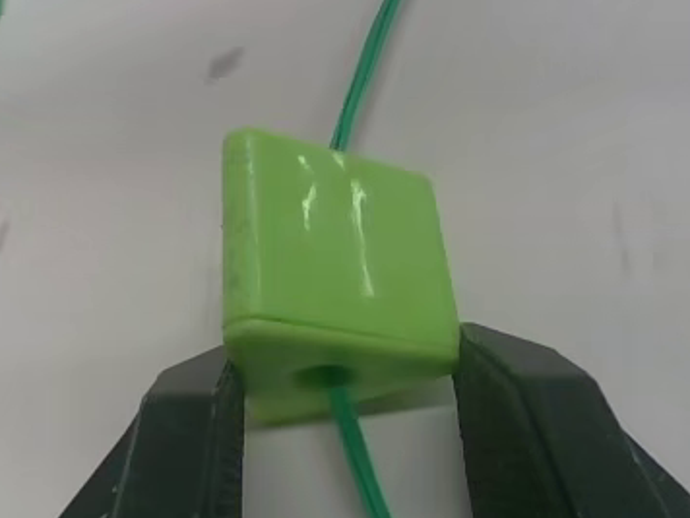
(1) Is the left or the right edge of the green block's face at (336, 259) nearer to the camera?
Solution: The left edge.
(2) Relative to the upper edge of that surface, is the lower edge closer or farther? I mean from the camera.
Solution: Closer.
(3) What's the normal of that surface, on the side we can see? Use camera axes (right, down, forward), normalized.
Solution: (0.42, -0.52, -0.74)
